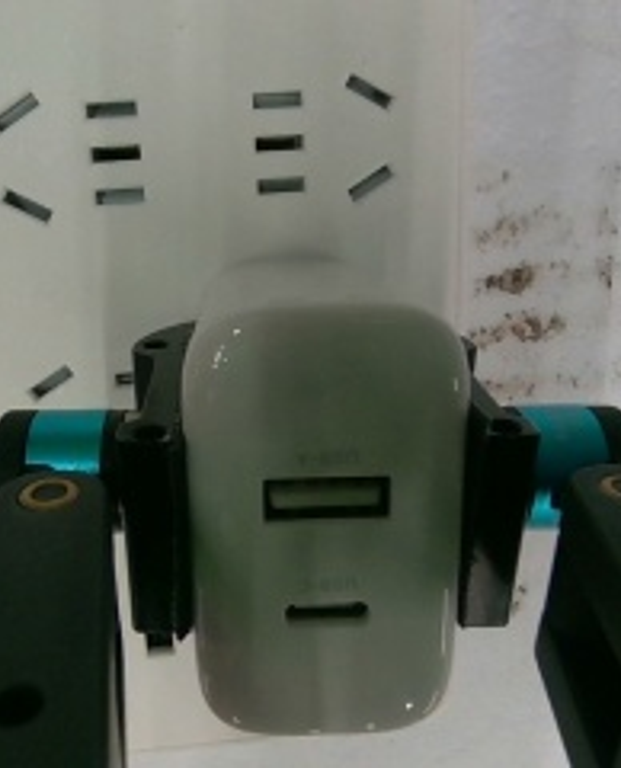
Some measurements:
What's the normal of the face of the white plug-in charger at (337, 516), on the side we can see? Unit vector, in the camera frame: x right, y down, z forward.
(0.15, 0.21, -0.97)
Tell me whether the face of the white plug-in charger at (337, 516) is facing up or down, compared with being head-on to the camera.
Down
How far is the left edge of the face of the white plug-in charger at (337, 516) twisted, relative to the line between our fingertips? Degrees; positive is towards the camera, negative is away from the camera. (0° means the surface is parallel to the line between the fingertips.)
2
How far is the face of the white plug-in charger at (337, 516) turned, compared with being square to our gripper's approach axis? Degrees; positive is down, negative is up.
-5
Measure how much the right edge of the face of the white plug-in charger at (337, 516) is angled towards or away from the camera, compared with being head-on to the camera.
Away by 11 deg
